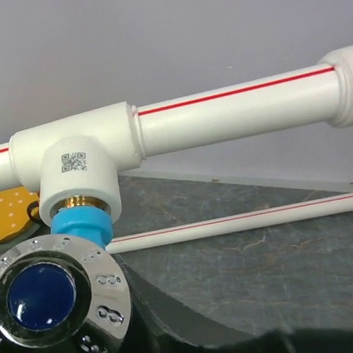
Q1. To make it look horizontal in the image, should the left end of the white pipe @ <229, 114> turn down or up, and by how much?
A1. Turn it 13° up

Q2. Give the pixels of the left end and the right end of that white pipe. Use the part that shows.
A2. <141, 135> and <339, 88>

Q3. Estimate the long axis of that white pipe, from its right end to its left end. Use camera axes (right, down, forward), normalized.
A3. x=-0.98, y=0.19, z=-0.02

